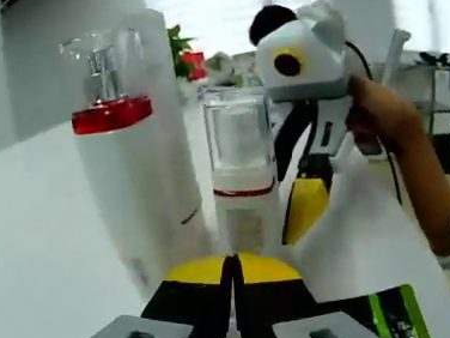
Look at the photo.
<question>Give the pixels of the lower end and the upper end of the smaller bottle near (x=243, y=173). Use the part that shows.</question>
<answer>(x=253, y=258) and (x=233, y=88)</answer>
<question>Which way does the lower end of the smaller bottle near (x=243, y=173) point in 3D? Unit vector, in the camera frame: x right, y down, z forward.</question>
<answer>(0.13, 0.95, 0.28)</answer>
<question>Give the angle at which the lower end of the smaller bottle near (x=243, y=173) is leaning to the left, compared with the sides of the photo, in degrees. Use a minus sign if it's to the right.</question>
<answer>-7</answer>
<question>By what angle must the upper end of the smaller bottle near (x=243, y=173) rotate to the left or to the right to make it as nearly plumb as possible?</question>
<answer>0°</answer>
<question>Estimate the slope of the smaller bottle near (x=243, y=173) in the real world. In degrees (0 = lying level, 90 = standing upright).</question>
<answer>82°</answer>
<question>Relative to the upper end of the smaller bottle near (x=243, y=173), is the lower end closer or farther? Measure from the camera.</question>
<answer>farther</answer>
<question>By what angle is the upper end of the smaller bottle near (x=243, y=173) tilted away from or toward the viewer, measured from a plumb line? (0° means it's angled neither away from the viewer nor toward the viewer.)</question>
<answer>away by 8°</answer>
